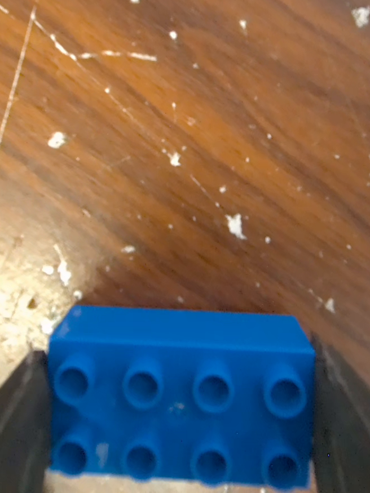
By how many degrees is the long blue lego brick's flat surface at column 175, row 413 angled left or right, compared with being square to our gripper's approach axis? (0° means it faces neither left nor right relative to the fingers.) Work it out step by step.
Normal (right, down, forward): [0.06, 0.19, -0.98]
Fingers: [-0.03, -0.63, 0.78]
Result: Right by 1 degree
